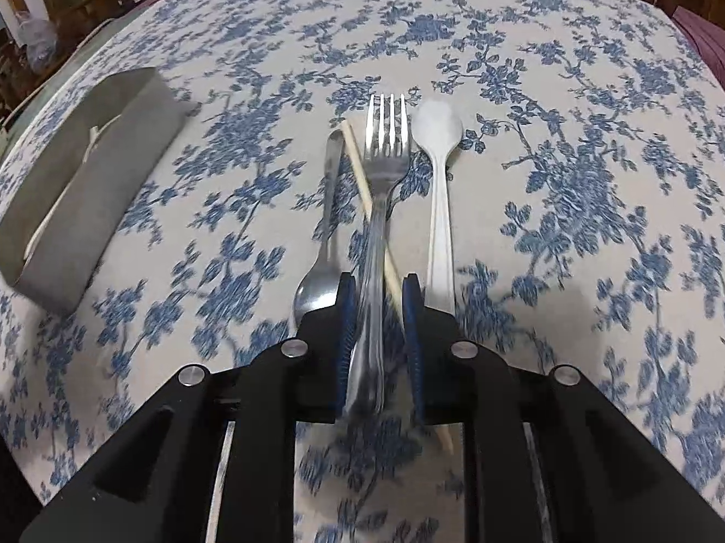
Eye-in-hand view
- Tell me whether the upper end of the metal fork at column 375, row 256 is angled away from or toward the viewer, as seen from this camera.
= Away from the viewer.
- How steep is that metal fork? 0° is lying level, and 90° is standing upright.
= 0 degrees.
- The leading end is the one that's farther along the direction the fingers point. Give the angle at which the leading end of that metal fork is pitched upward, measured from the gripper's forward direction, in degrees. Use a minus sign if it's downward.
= 42
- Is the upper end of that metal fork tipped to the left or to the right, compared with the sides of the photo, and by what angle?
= 5 degrees to the right.
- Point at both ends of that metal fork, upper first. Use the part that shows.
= column 391, row 94 and column 360, row 417
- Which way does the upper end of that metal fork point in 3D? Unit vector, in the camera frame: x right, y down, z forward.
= [0.10, -0.92, 0.37]
